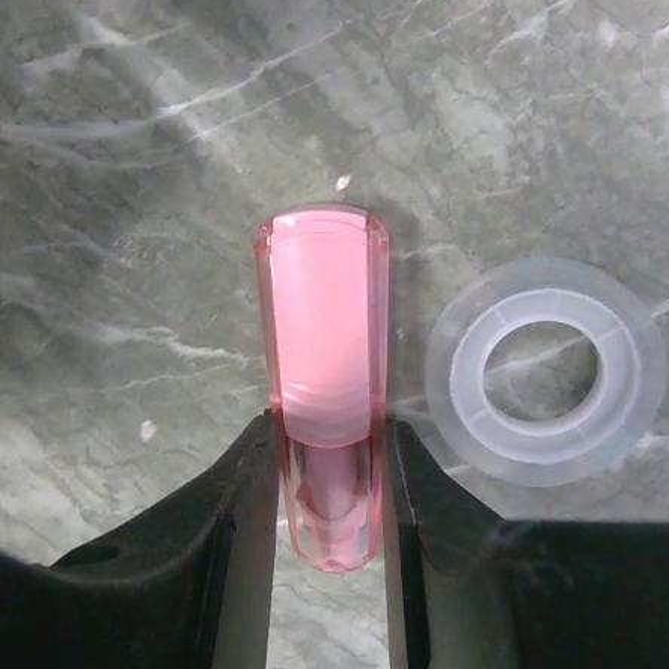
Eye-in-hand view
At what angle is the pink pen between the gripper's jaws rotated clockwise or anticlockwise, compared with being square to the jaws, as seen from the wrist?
3° anticlockwise.
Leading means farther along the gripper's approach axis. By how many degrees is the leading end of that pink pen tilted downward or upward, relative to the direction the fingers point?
61° upward.
